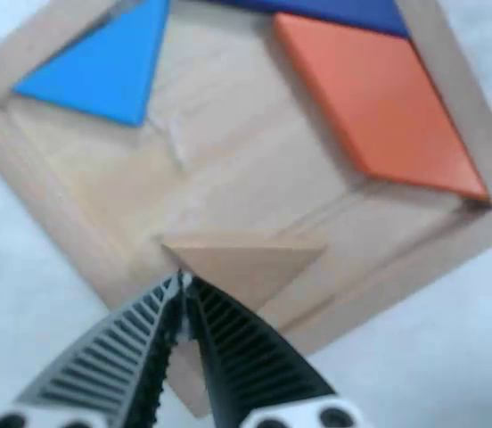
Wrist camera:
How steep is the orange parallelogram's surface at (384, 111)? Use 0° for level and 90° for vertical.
1°.

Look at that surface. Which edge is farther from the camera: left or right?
Right.

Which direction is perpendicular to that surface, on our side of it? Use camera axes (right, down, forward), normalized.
[0.12, 0.31, -0.94]

